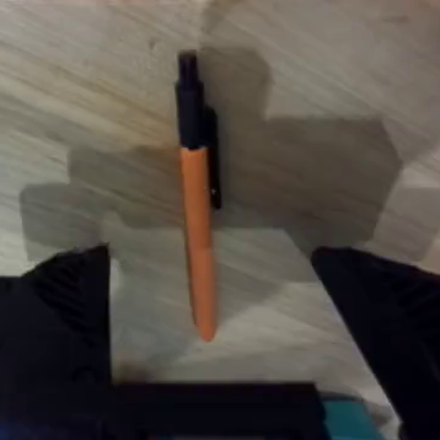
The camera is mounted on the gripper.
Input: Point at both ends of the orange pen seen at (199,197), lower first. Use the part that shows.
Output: (205,339) and (193,50)
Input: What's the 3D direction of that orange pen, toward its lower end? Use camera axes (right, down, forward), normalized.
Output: (0.01, 0.81, 0.59)
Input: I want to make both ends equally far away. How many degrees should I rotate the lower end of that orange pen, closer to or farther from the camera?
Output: turn it 37 degrees closer to the camera
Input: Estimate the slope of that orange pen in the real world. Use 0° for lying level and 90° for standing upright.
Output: 0 degrees
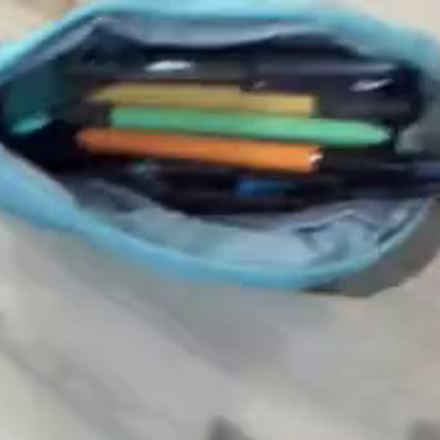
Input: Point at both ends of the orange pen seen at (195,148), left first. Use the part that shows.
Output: (77,138) and (320,159)
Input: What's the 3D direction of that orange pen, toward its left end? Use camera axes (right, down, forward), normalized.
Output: (-0.88, -0.15, 0.46)
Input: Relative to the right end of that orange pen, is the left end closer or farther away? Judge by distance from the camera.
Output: farther away
